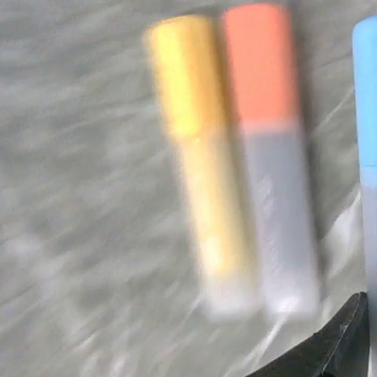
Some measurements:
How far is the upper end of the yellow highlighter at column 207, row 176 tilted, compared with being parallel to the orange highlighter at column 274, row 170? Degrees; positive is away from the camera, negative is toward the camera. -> 3
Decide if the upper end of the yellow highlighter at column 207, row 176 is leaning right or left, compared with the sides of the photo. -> Left
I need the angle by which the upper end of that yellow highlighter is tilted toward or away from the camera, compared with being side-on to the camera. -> Away by 2°
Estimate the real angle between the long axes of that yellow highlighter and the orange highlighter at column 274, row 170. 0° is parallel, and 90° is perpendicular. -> 5°
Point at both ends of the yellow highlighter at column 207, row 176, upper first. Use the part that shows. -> column 171, row 14 and column 240, row 317
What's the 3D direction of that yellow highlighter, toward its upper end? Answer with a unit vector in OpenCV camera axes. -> (-0.18, -0.98, 0.02)
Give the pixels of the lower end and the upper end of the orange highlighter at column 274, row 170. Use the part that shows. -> column 293, row 318 and column 254, row 3
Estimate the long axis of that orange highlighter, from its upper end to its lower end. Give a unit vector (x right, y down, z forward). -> (0.12, 0.99, 0.03)
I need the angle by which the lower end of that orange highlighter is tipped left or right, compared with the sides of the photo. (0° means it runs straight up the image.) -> Right by 7°
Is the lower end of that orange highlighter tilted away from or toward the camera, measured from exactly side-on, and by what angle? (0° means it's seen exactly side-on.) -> 0°
